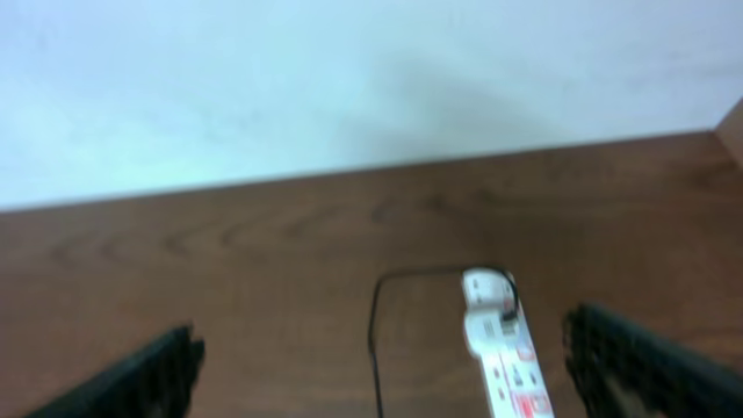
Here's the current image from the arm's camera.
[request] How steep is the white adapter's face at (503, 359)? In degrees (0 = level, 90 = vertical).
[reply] 2°
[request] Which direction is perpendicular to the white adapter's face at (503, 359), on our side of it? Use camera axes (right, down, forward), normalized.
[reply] x=-0.08, y=-0.48, z=-0.87
